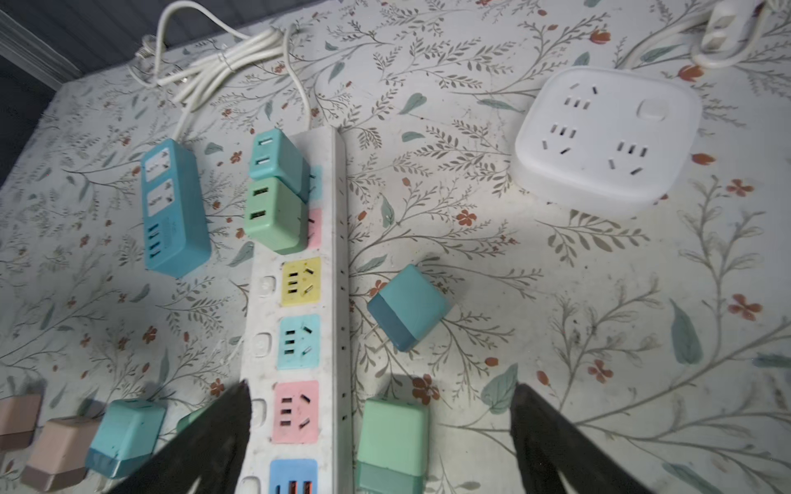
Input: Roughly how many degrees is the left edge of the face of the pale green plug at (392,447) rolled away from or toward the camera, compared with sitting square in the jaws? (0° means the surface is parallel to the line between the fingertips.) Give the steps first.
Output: Normal (right, down, forward): [-0.24, -0.39, -0.89]
Line between the fingertips: [1.00, 0.00, 0.06]
Result: Away by 17°.
